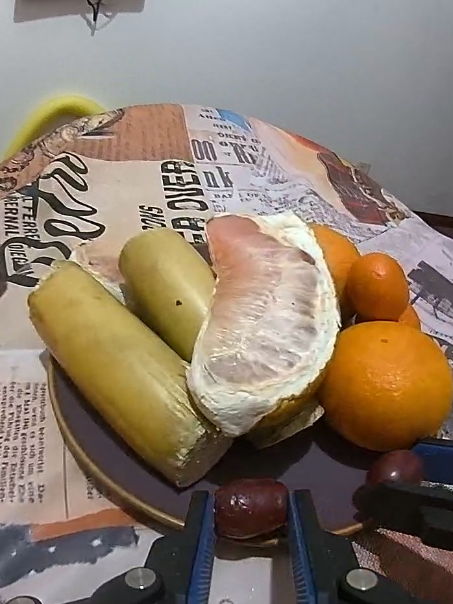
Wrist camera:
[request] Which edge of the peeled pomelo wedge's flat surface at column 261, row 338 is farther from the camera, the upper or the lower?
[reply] Upper
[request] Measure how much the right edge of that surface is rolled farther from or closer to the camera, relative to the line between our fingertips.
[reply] 6 degrees farther
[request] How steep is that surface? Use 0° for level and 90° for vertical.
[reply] 16 degrees
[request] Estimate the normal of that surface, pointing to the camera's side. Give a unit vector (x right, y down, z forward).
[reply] x=0.05, y=-0.67, z=-0.74
